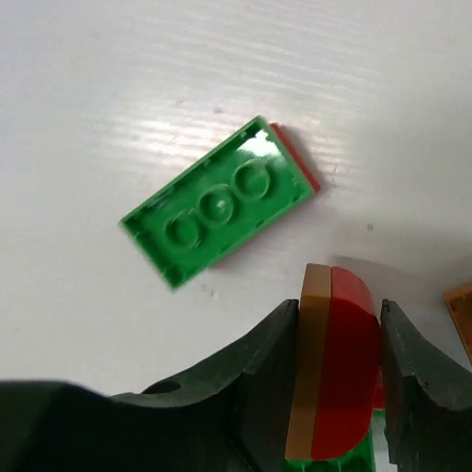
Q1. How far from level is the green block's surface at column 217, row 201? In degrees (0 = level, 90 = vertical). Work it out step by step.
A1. Normal (right, down, forward): [-0.28, 0.24, -0.93]
Up: [-0.30, 0.16, -0.94]
Result: 5°

